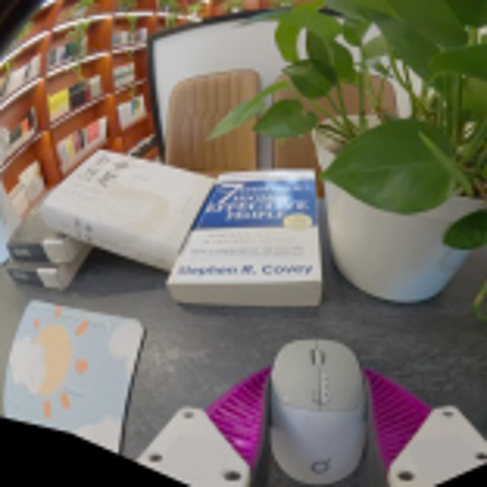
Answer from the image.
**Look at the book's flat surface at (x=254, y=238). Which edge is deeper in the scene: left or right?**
The left edge.

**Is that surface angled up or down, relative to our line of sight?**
Up.

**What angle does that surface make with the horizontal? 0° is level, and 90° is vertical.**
1 degree.

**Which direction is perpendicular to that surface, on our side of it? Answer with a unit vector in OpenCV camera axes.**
[-0.16, -0.76, -0.63]

